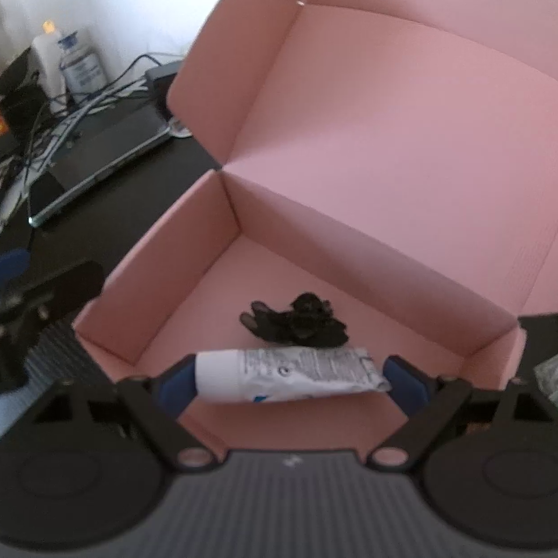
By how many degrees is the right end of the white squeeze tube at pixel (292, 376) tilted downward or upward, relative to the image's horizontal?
4° up.

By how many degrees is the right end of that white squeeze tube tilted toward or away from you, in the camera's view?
8° away.

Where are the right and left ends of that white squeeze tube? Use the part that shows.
(389, 367) and (195, 380)

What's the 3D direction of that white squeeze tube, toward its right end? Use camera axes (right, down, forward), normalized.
x=0.99, y=-0.03, z=0.11

